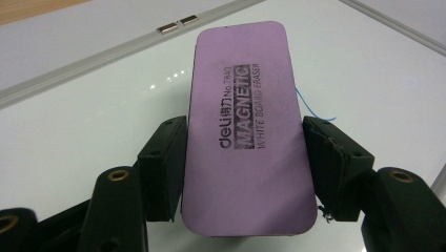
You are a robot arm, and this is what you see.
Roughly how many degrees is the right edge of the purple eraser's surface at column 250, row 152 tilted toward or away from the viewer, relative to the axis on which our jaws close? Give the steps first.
Normal (right, down, forward): [-0.12, -0.38, -0.92]
Line between the fingertips: [1.00, 0.00, 0.00]
Result: Toward the viewer by 7 degrees.
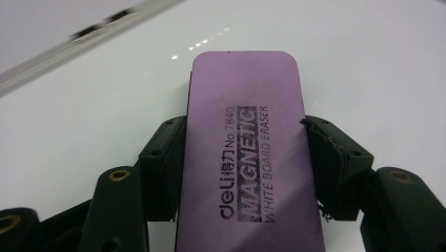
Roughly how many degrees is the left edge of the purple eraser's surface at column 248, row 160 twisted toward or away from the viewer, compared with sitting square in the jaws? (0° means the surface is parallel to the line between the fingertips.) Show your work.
Normal (right, down, forward): [0.00, -0.42, -0.91]
Line between the fingertips: [1.00, 0.00, 0.00]
Result: 0 degrees.
